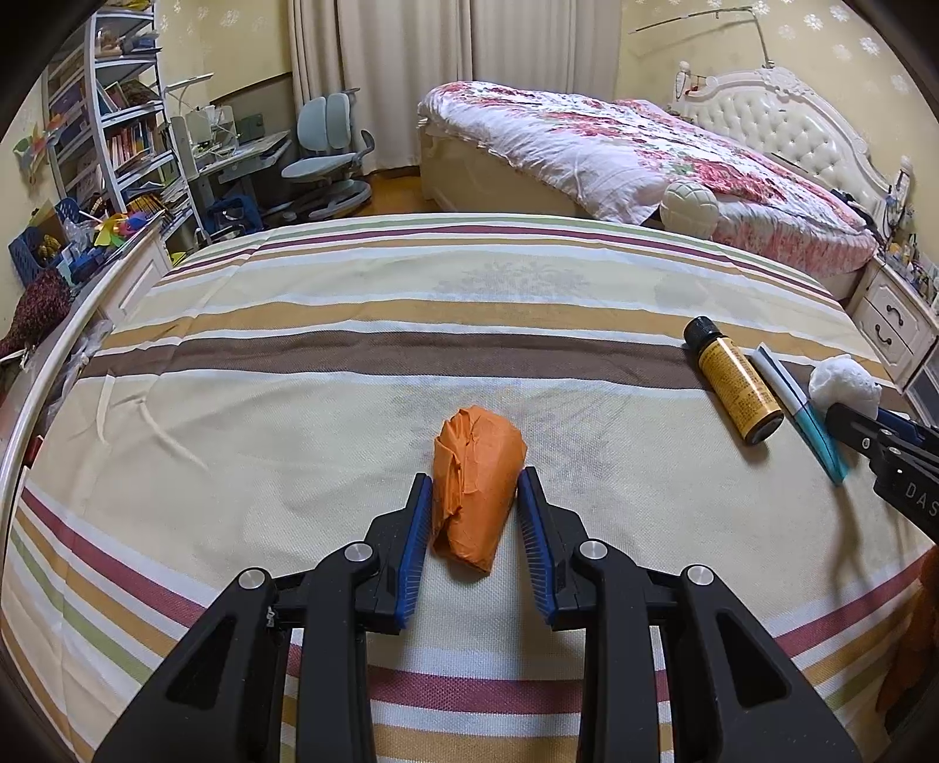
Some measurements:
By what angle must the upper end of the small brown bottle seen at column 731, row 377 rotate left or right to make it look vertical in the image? Turn it right by 33°
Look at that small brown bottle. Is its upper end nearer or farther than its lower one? Farther
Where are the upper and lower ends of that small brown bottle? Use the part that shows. column 691, row 320 and column 766, row 437
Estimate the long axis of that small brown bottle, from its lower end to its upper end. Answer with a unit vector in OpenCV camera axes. (-0.10, -0.73, 0.67)
